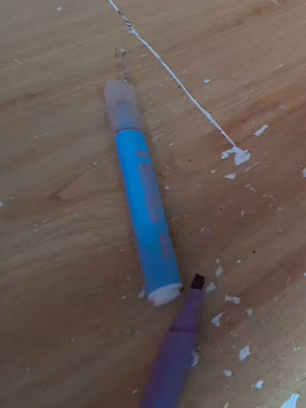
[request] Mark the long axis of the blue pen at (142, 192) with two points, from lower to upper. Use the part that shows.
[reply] (168, 302) and (117, 80)
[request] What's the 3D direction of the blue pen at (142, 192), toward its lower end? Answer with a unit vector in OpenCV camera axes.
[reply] x=0.23, y=0.88, z=-0.41
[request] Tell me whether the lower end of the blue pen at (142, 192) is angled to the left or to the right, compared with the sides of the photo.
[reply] right
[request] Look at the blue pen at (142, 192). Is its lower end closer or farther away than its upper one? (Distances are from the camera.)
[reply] closer
